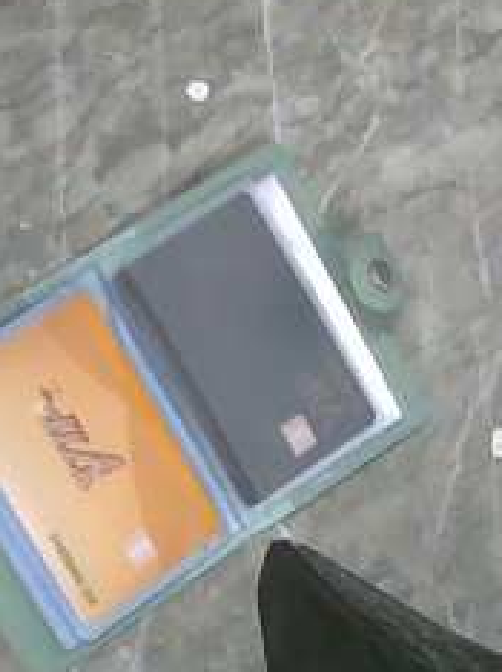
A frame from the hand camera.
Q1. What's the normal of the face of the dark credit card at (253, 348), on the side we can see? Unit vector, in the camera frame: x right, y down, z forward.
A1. [0.48, -0.12, -0.87]

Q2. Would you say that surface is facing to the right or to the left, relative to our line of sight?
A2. right

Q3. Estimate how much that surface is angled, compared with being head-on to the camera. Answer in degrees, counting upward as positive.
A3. 7

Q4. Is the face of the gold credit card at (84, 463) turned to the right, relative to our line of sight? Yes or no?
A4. yes

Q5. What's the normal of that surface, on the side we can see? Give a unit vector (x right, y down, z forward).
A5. [0.41, -0.09, -0.91]

